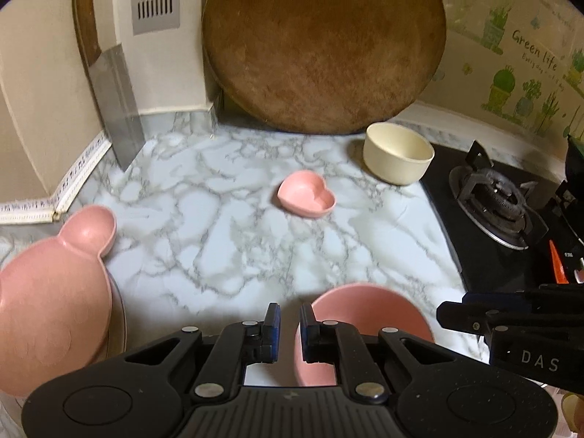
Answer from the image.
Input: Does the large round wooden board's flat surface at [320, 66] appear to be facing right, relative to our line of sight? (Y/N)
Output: Y
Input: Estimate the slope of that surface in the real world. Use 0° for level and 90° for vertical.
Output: 87 degrees.
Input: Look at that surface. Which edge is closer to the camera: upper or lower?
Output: The upper edge.
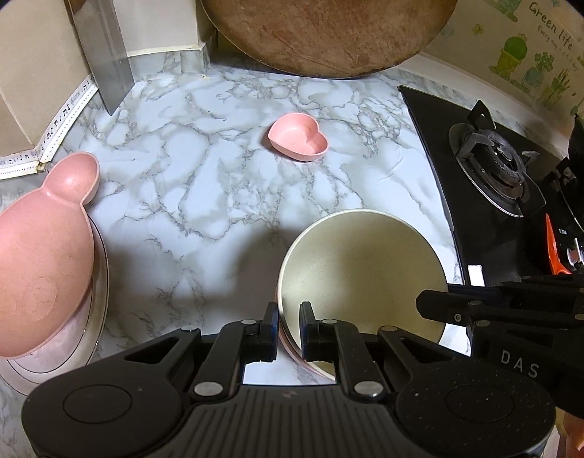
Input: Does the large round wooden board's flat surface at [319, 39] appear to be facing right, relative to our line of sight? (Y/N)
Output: Y
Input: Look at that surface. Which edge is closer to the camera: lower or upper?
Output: The upper edge.
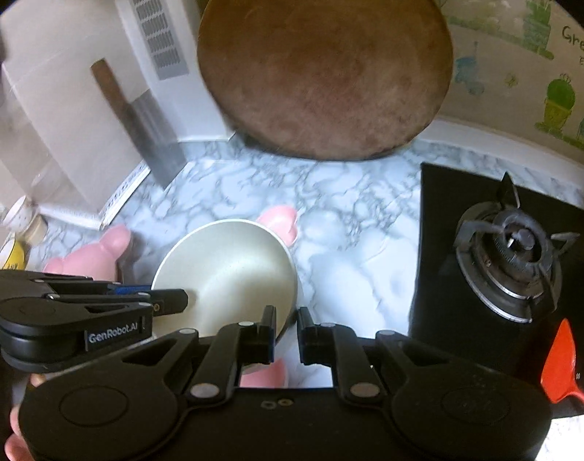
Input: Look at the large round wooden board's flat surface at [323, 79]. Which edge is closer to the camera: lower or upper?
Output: The upper edge.
